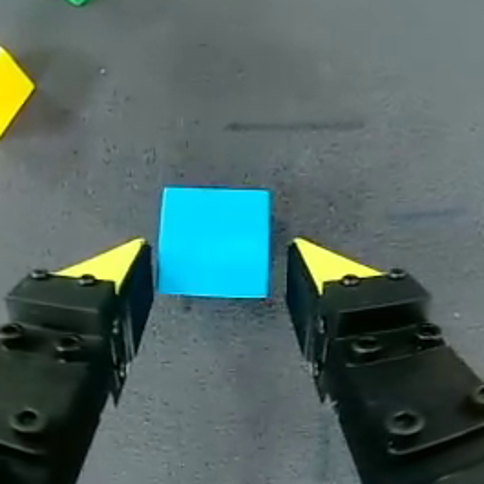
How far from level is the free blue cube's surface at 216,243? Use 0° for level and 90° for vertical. 0°
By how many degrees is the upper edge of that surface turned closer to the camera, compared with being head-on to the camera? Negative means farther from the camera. -6
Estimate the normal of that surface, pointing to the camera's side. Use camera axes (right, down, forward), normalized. (0.01, -0.10, -0.99)
